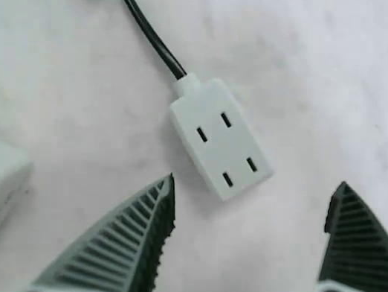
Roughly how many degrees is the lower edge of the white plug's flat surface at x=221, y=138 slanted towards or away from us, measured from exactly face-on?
away by 10°

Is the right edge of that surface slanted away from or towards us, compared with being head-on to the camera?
away

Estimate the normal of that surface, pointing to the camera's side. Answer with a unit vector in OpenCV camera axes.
(0.10, 0.19, -0.98)

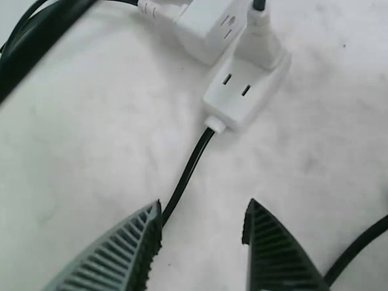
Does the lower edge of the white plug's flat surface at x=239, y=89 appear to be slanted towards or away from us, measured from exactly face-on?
towards

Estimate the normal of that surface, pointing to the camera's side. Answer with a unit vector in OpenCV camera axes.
(-0.18, -0.07, -0.98)

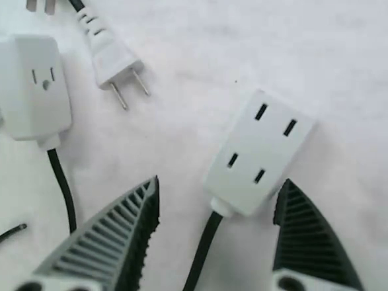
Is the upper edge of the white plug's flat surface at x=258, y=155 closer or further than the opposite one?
closer

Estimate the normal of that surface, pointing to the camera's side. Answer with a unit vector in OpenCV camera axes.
(-0.19, 0.18, -0.97)

